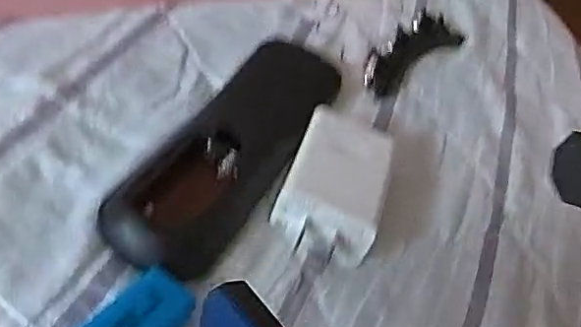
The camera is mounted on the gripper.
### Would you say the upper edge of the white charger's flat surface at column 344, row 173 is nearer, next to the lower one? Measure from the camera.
no

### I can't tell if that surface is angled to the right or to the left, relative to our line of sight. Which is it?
right

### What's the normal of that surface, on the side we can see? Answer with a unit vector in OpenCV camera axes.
(0.27, -0.67, -0.69)

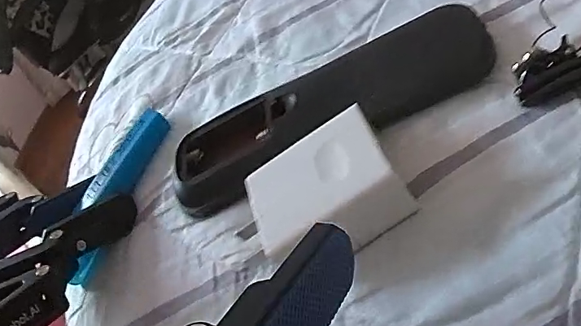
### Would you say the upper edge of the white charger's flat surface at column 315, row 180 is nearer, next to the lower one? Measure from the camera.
no

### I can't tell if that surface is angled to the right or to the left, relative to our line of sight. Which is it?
left

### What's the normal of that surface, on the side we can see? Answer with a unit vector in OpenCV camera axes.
(-0.54, -0.52, -0.67)

